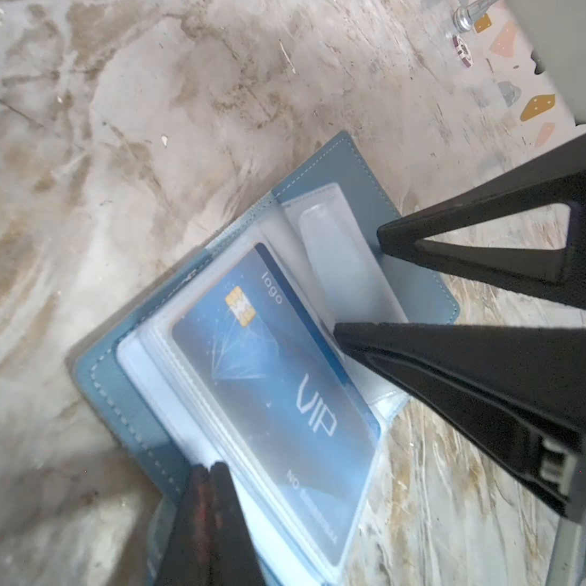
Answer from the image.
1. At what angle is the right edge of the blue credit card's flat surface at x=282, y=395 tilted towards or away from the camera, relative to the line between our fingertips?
away by 34°
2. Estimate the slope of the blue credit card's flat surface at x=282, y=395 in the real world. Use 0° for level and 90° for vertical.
0°
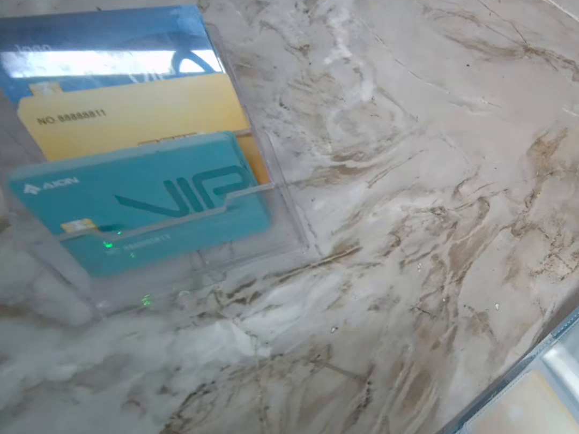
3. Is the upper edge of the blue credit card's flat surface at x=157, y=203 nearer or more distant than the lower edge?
nearer
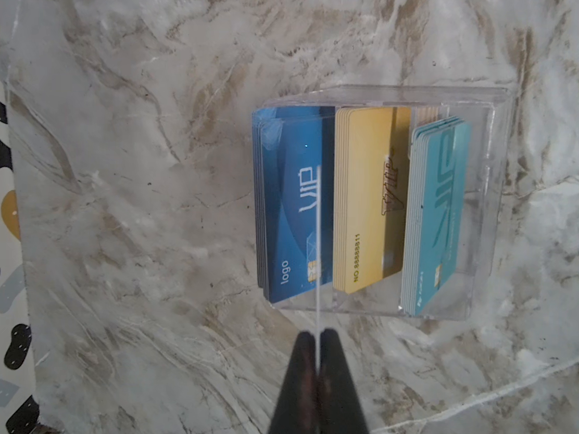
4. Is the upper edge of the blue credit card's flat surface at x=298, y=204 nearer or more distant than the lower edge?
nearer
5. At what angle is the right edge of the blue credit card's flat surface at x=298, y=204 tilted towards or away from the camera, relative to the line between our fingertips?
away by 15°
